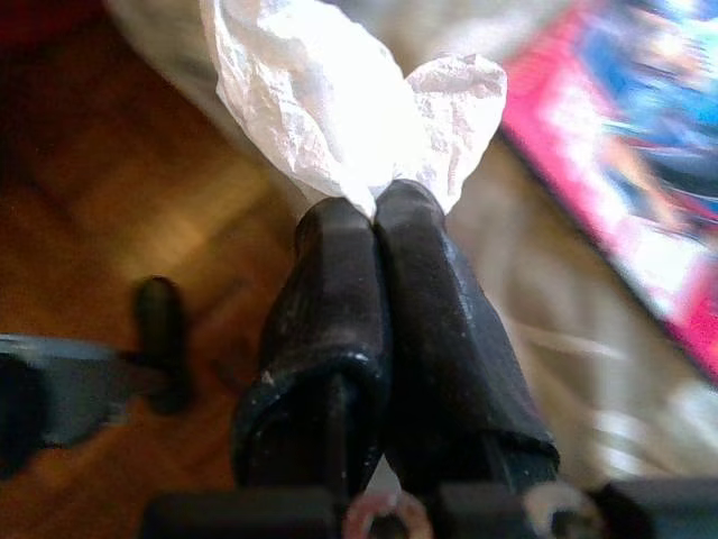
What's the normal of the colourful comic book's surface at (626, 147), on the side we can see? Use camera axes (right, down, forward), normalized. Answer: (0.06, 0.04, -1.00)
